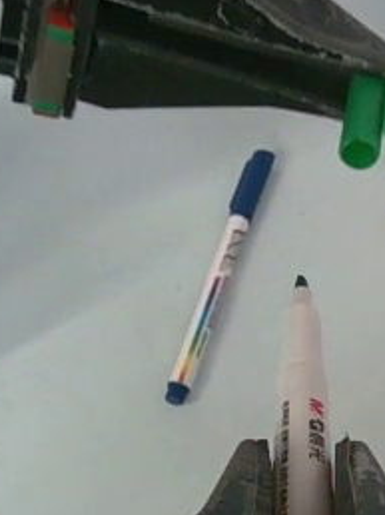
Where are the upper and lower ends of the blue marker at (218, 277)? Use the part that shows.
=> (264, 149) and (173, 404)
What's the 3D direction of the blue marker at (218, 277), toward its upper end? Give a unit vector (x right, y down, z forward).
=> (0.31, -0.80, 0.51)
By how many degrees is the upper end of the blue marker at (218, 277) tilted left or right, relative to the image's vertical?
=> right by 19°
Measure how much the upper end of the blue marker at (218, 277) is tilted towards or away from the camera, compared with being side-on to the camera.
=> away by 31°
